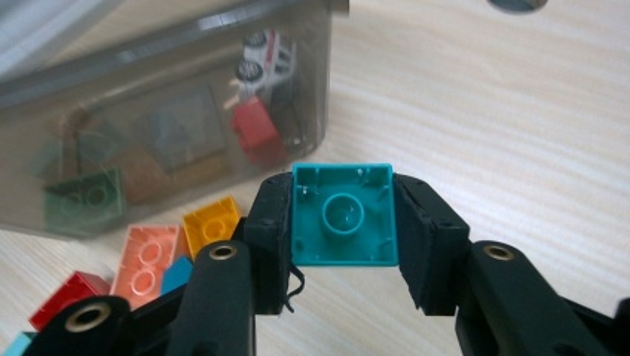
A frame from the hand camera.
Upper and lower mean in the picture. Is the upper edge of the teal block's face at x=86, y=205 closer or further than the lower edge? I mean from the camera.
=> Closer
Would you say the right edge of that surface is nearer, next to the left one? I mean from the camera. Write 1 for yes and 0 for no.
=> 0
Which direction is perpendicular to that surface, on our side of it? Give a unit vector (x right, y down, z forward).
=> (0.37, 0.85, -0.38)
